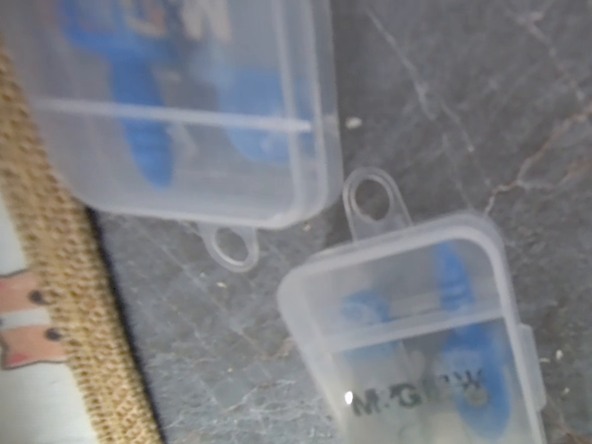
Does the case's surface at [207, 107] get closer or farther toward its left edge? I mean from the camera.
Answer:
Farther.
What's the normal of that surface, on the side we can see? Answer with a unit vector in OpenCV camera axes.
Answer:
(-0.51, 0.23, -0.83)
